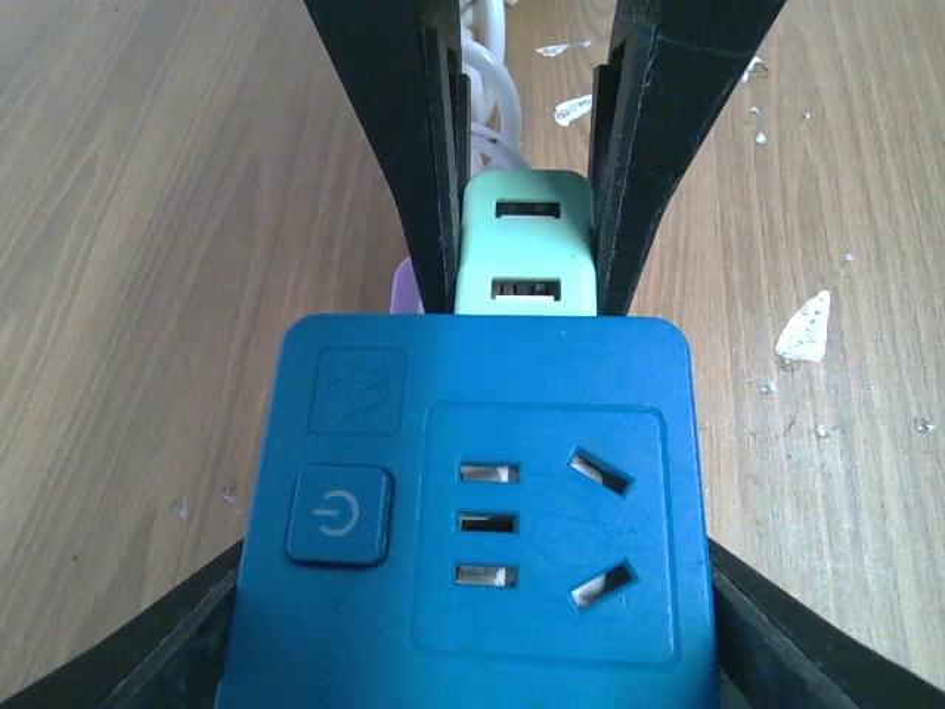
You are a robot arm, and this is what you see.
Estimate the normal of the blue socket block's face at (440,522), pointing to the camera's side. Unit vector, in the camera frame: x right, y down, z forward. x=-0.07, y=-0.38, z=-0.92
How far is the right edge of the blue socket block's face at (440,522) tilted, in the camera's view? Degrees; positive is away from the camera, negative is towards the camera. -7
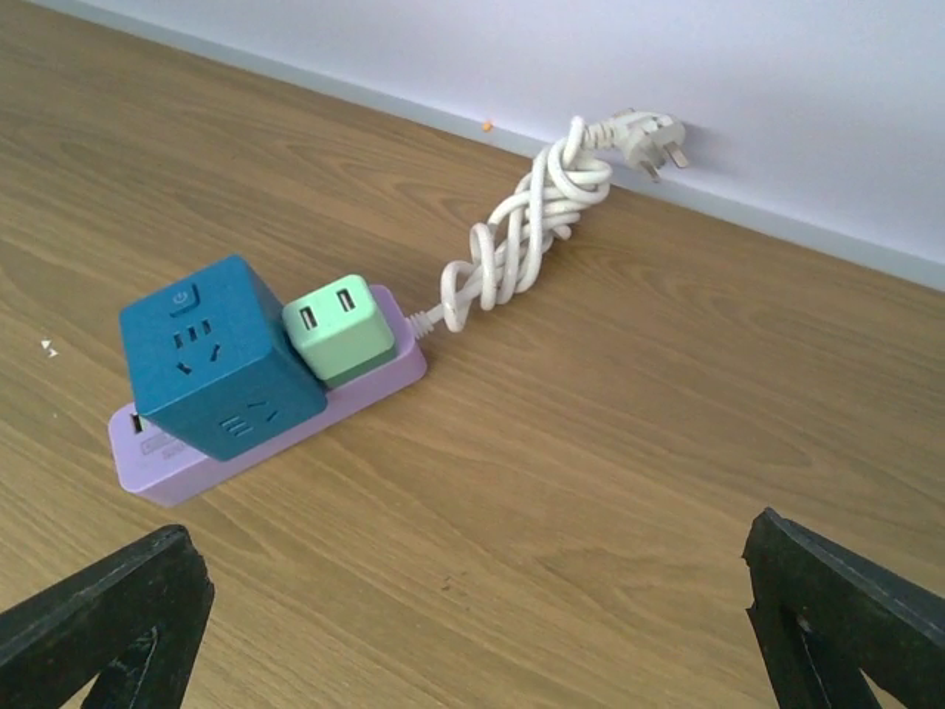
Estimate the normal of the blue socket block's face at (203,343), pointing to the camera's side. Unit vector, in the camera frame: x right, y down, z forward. x=-0.15, y=-0.45, z=-0.88
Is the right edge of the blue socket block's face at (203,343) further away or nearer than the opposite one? Nearer.
